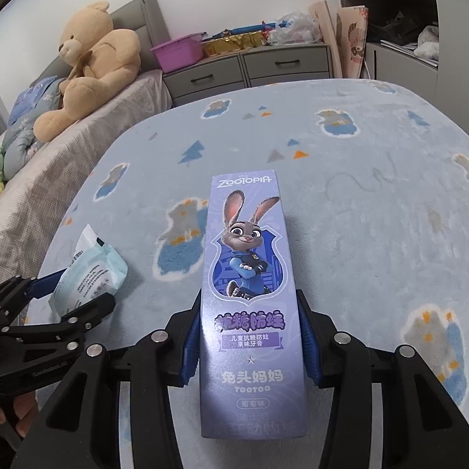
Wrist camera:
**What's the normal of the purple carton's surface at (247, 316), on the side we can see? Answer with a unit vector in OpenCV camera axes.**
x=-0.14, y=-0.57, z=-0.81

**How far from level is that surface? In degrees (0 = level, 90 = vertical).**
8 degrees

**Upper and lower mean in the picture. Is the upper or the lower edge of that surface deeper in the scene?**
Upper

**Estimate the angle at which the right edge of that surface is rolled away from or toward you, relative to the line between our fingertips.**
Toward by 5 degrees

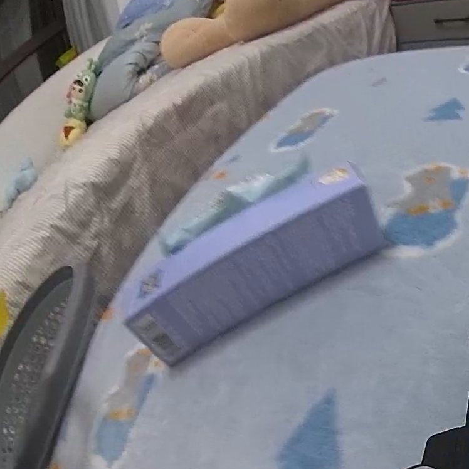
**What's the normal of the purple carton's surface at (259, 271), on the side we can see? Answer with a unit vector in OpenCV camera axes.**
x=0.03, y=0.49, z=-0.87

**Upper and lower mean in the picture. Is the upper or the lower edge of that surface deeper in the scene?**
Lower

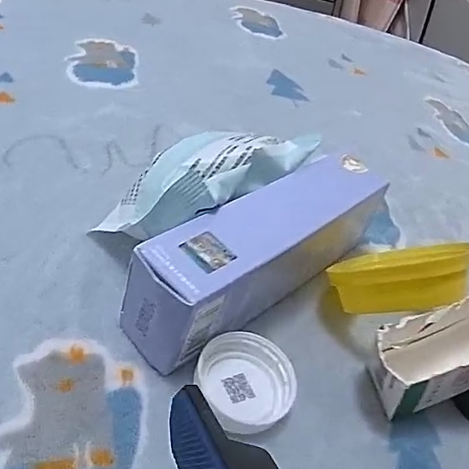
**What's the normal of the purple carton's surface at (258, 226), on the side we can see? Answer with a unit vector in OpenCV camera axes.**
x=0.29, y=-0.71, z=-0.64

